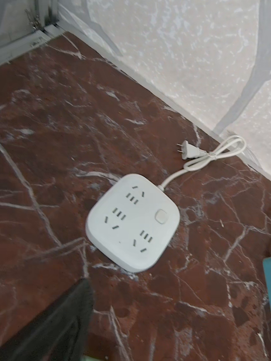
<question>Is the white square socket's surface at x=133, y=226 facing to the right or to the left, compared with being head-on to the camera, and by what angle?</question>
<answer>right by 14 degrees</answer>
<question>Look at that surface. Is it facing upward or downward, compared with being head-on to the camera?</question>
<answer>up</answer>
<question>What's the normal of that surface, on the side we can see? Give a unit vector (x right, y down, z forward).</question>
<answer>[0.25, -0.42, -0.87]</answer>
